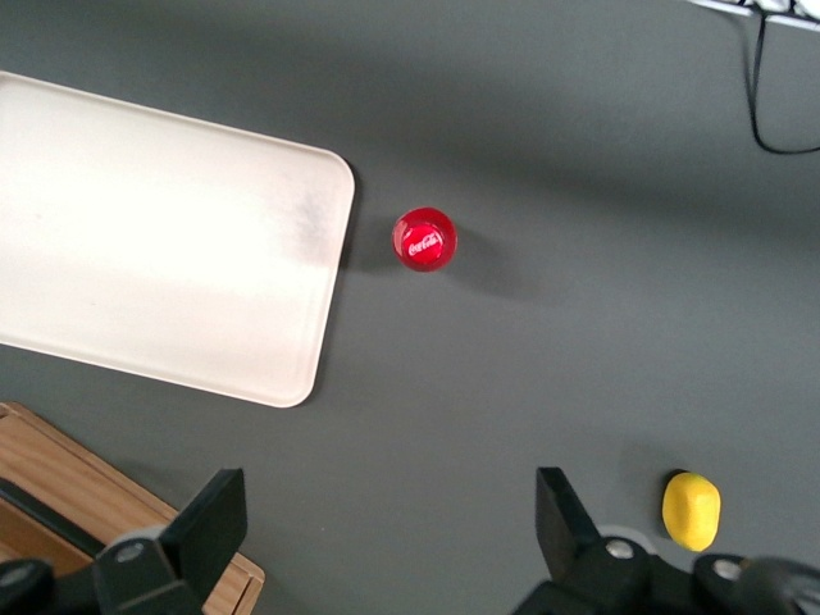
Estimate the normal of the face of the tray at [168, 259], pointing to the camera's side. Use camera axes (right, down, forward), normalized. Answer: [-0.01, 0.16, -0.99]
